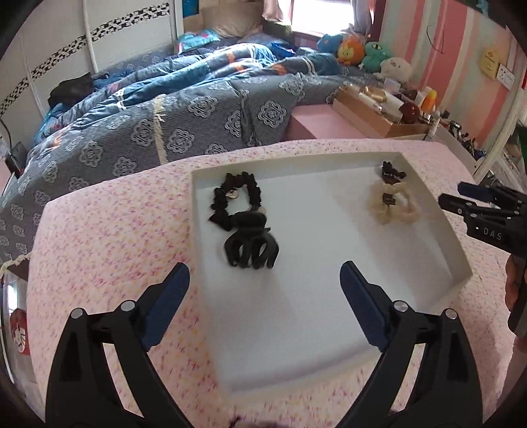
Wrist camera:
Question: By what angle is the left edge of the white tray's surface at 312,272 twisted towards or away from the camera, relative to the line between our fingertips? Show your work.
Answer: Normal (right, down, forward): x=0.06, y=-0.54, z=-0.84
Line between the fingertips: x=1.00, y=0.01, z=0.01
Result: 2° towards

